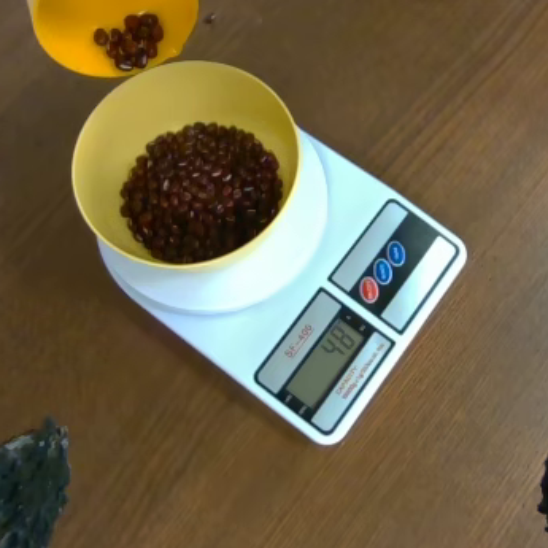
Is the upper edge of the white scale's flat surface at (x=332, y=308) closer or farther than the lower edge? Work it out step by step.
Normal (right, down, forward): [0.00, -0.23, -0.97]
Result: farther

